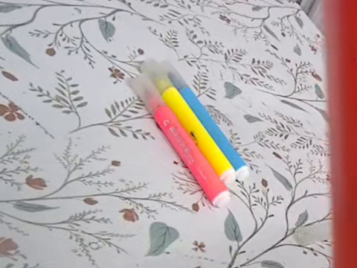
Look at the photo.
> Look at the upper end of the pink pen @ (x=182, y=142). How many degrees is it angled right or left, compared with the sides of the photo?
35 deg left
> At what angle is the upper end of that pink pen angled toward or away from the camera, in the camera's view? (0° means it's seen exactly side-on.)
35 deg away
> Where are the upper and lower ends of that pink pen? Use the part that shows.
(x=134, y=74) and (x=225, y=204)
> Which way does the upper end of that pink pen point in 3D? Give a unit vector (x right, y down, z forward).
[-0.46, -0.67, 0.58]
